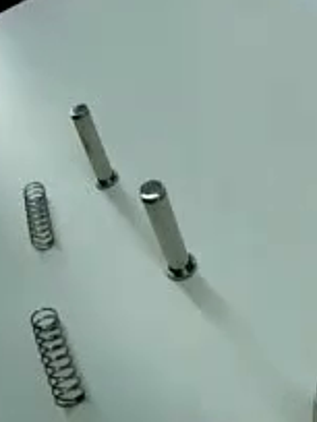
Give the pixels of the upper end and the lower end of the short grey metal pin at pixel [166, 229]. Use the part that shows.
[148, 180] and [186, 277]
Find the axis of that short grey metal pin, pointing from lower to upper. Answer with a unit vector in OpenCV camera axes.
(-0.26, -0.67, -0.69)
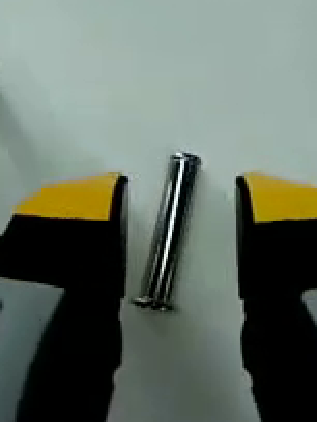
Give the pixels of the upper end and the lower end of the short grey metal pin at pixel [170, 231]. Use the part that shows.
[186, 152] and [152, 309]
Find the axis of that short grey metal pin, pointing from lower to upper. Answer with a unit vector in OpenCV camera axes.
(0.21, -0.97, 0.14)
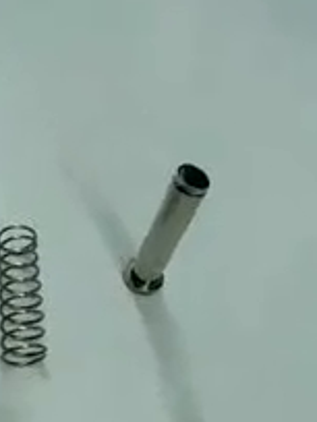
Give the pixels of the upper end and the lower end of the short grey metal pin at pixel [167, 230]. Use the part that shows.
[197, 167] and [135, 292]
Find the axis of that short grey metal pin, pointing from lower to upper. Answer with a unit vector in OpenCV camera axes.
(0.30, -0.65, -0.70)
